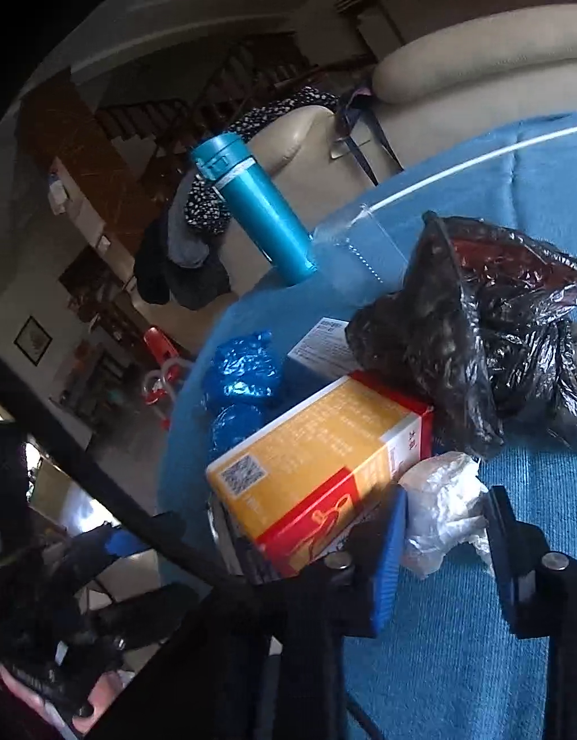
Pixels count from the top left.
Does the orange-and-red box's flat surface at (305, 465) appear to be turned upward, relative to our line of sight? yep
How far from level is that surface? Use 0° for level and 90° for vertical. 24 deg
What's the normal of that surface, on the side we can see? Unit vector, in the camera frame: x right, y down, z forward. [-0.28, -0.80, -0.53]
